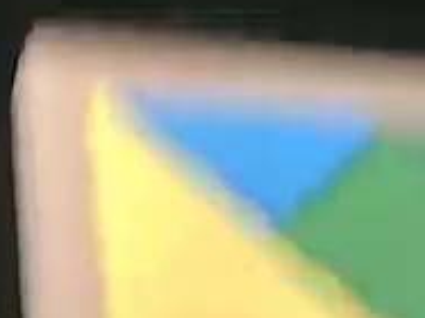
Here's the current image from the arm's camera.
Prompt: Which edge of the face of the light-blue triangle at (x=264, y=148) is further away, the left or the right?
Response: the right edge

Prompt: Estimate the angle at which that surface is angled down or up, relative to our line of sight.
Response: up by 25°

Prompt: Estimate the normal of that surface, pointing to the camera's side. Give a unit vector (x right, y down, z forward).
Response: [0.43, -0.37, -0.82]

